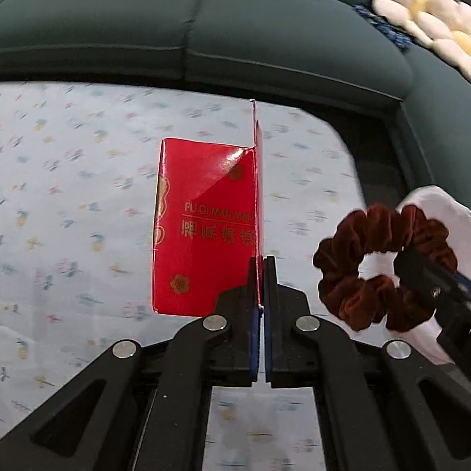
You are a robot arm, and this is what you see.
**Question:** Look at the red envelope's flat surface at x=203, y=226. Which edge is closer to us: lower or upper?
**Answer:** The lower edge

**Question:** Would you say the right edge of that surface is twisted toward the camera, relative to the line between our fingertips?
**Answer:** No

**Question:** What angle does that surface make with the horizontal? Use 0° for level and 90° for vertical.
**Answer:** 17°

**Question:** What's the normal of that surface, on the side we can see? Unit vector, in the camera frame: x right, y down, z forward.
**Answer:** x=0.17, y=-0.12, z=-0.98

